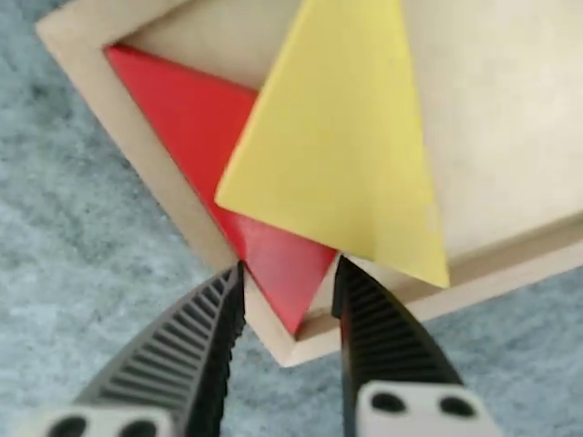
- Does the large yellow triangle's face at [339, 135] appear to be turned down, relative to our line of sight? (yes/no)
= Yes.
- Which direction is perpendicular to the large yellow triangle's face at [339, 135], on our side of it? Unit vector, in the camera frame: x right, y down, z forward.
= [0.06, 0.56, -0.83]
